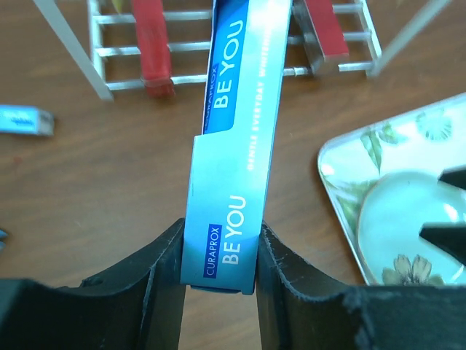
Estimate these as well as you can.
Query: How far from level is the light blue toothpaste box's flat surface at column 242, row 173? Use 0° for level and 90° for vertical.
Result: 14°.
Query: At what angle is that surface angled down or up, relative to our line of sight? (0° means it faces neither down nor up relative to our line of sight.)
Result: Up by 1°.
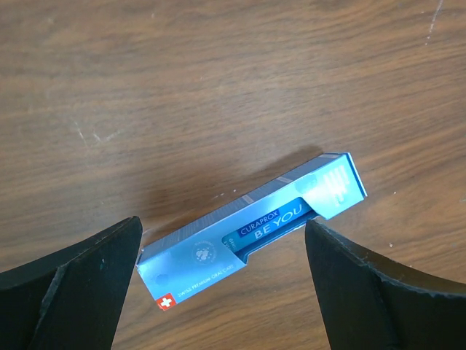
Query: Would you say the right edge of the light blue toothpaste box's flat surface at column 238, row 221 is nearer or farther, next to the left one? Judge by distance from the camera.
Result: Farther.
